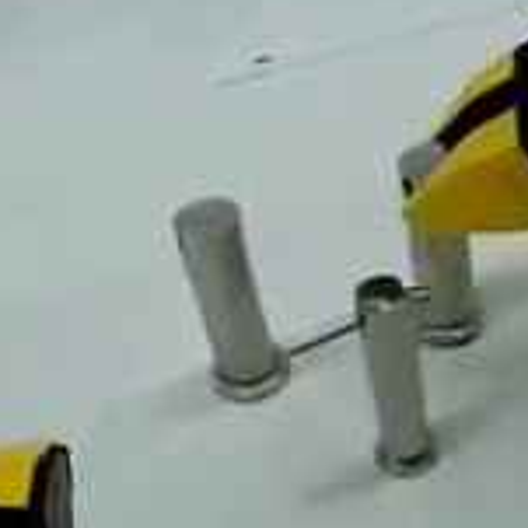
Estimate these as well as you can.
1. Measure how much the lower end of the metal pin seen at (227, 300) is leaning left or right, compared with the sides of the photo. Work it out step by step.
Ends: lower (260, 399); upper (198, 200)
Result: right by 18°
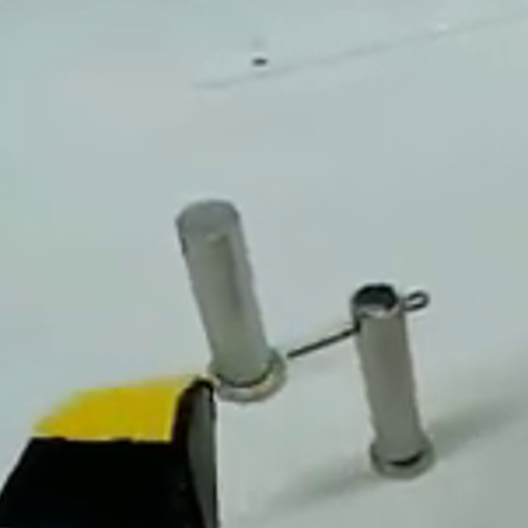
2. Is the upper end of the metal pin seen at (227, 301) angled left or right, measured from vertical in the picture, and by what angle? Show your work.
Ends: upper (204, 200); lower (254, 400)
Result: left by 14°
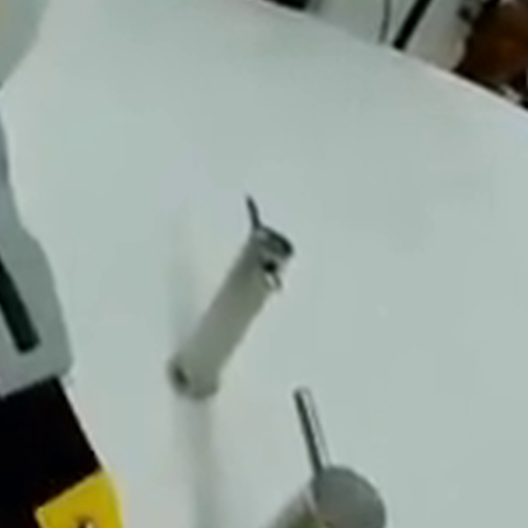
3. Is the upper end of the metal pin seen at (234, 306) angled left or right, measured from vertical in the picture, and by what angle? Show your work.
Ends: upper (286, 220); lower (181, 391)
Result: right by 32°
